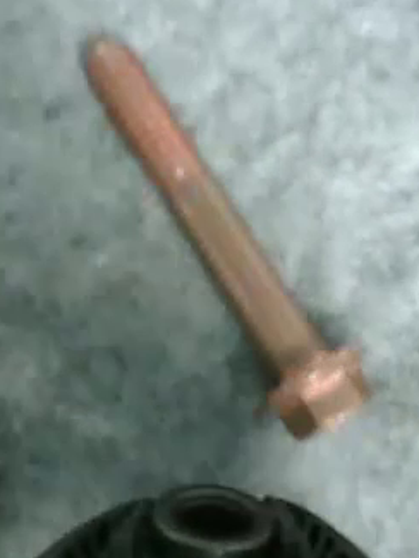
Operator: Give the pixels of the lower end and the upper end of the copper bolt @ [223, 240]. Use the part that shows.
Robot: [341, 422] and [93, 39]
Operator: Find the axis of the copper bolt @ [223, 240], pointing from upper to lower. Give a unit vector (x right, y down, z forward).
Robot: x=0.53, y=0.82, z=-0.22
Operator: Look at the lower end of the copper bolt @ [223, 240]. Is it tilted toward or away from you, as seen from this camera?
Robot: toward
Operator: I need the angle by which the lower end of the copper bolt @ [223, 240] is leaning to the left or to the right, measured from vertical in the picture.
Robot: 33 degrees right
